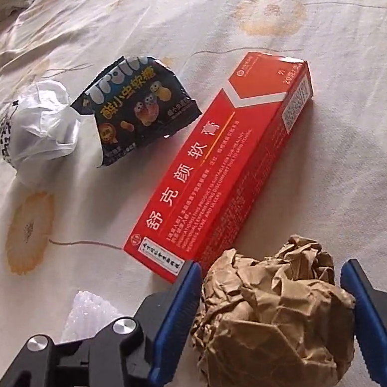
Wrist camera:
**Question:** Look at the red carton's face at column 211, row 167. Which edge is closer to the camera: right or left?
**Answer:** the right edge

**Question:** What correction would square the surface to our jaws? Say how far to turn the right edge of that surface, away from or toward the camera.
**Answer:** turn it 12° away from the camera

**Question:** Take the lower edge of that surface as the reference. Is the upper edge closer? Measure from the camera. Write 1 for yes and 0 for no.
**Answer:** 0

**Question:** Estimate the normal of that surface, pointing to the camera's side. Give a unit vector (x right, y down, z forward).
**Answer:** (-0.40, -0.39, -0.83)

